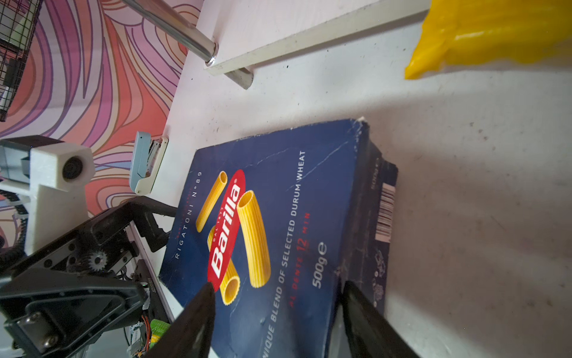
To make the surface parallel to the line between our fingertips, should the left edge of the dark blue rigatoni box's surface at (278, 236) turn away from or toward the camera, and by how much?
Turn it toward the camera by 44°.

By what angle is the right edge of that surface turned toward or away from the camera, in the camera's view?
Toward by 43°.

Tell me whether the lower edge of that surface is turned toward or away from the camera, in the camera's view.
Toward.

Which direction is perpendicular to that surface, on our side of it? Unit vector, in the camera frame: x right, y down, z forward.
(-0.65, -0.30, -0.70)

